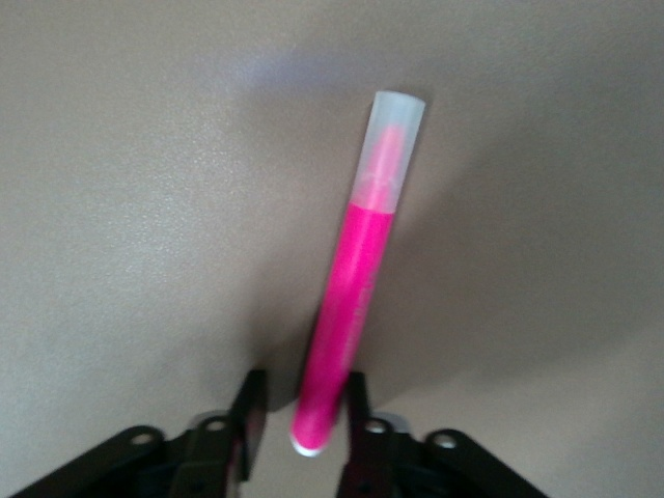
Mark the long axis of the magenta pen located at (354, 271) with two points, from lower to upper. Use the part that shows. (305, 455) and (402, 93)
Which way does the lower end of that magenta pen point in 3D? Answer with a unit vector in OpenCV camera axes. x=-0.24, y=0.94, z=0.23
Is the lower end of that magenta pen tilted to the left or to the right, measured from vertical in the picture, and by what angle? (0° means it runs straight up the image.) 15° left
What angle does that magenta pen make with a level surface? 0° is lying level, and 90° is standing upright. 1°
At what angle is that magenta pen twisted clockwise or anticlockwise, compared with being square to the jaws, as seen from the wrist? 15° clockwise
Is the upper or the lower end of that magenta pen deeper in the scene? Lower
